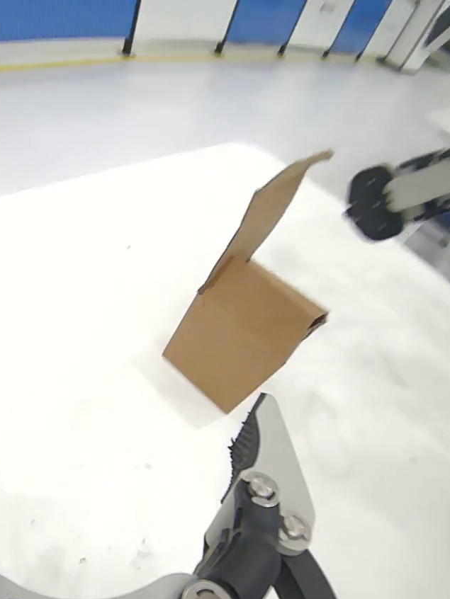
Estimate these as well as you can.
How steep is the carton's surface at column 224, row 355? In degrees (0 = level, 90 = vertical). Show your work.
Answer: Normal (right, down, forward): [-0.44, 0.31, -0.84]
Up: [0.44, -0.68, -0.59]
Result: 84 degrees
